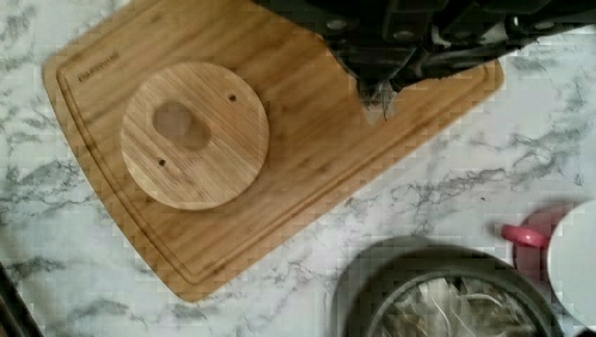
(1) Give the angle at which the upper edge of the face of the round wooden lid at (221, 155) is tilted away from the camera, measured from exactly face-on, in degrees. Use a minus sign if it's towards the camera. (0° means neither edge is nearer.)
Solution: 8
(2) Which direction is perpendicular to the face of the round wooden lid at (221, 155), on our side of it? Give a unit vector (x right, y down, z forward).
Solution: x=-0.03, y=-0.10, z=-0.99
